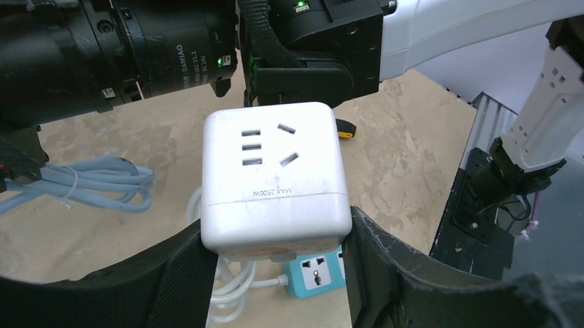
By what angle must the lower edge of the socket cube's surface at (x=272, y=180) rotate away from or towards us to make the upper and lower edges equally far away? Turn it 19° away from us.
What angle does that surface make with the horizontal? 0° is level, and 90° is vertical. 16°.
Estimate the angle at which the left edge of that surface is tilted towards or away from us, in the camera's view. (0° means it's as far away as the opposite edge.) 3° away.
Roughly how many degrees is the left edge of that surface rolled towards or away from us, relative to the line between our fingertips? 1° towards.
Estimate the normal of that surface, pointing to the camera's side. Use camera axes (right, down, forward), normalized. x=0.01, y=-0.38, z=-0.93
